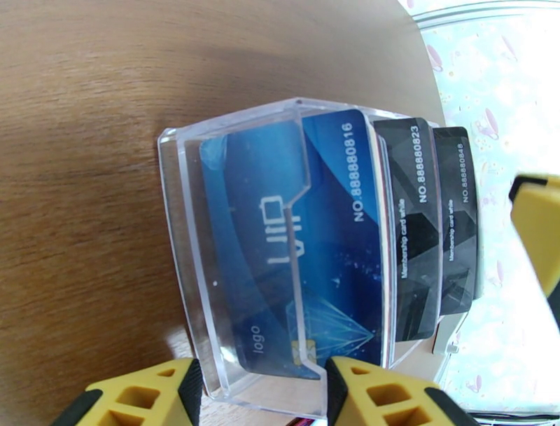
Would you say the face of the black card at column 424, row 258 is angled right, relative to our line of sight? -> yes
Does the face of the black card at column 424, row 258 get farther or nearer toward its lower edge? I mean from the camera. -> farther
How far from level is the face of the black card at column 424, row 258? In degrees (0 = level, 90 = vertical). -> 39 degrees
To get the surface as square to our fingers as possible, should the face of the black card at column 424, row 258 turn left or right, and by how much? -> turn it 5 degrees left
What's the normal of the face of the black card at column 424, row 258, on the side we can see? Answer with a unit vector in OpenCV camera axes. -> (0.14, 0.14, -0.98)
